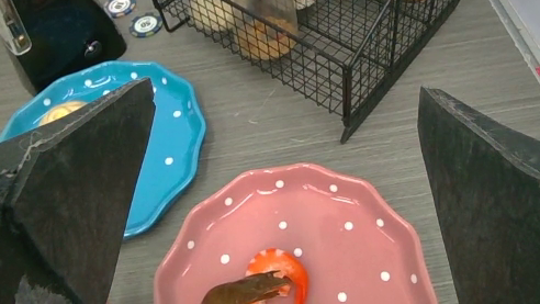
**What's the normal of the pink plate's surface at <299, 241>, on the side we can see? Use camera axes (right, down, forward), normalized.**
x=-0.12, y=-0.49, z=-0.87

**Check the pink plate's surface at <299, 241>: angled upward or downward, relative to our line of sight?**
Up.

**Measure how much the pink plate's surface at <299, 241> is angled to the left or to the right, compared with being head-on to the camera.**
Left by 4 deg.

